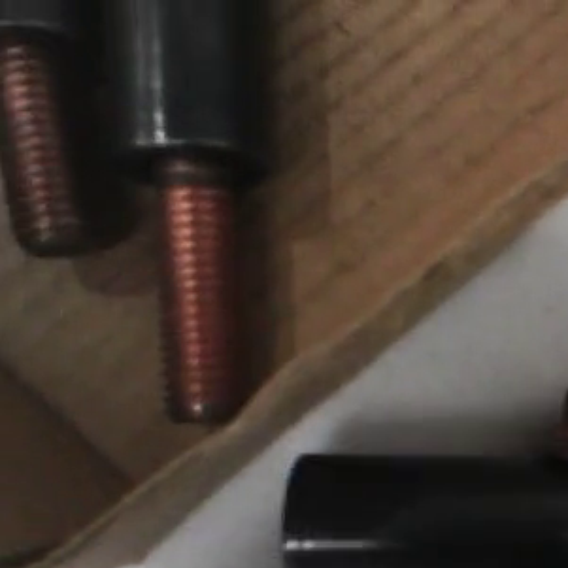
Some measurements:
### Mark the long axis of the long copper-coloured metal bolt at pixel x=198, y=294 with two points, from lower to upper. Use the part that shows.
x=202, y=424 and x=194, y=159

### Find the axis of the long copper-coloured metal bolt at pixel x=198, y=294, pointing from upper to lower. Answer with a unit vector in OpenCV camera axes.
x=0.00, y=0.99, z=-0.10

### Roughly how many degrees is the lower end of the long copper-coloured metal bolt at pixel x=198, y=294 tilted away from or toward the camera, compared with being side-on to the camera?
5 deg toward

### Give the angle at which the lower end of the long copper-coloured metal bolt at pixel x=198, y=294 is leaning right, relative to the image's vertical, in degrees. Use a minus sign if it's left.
2

